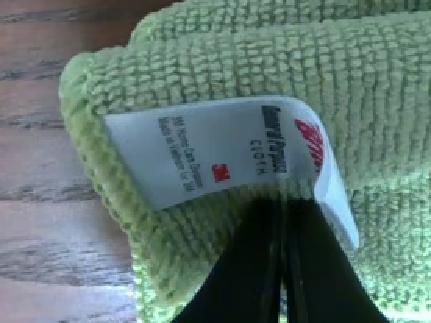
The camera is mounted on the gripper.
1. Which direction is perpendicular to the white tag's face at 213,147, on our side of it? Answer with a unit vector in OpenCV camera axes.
x=-0.04, y=0.68, z=-0.73
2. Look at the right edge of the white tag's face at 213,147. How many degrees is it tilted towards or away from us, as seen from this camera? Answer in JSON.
{"direction": "towards", "degrees": 3}
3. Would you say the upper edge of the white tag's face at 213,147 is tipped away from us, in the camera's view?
no
